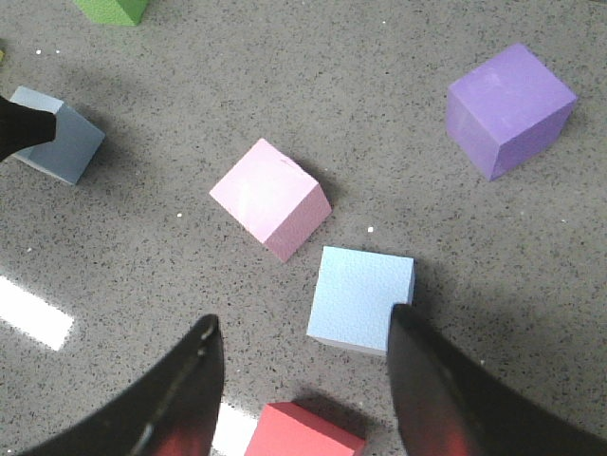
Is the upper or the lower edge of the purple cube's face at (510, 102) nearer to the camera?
lower

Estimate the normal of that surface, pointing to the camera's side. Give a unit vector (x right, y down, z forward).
x=-0.23, y=-0.31, z=-0.92

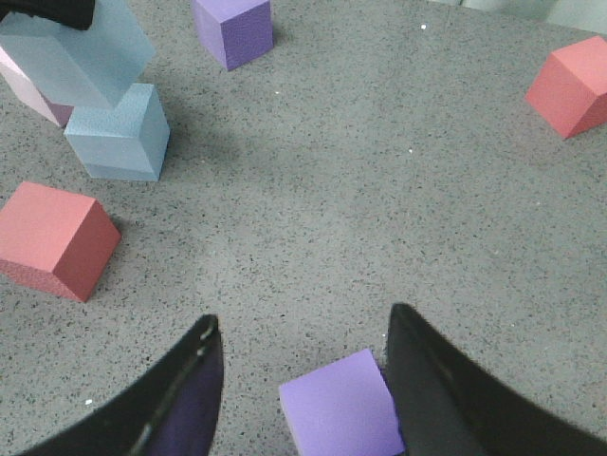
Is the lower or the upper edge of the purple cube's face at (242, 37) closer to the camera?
upper

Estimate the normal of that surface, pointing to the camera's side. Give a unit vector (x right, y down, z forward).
x=0.62, y=0.68, z=-0.38

